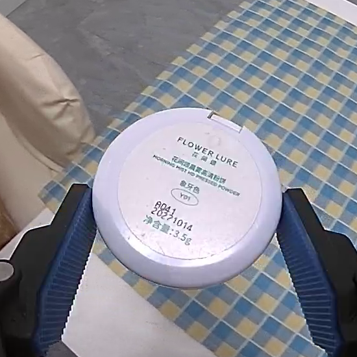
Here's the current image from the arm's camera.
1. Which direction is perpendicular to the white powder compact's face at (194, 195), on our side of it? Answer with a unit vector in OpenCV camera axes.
[-0.01, -0.33, -0.94]
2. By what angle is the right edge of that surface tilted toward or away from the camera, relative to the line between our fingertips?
1° toward the camera
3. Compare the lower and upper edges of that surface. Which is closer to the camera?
The lower edge
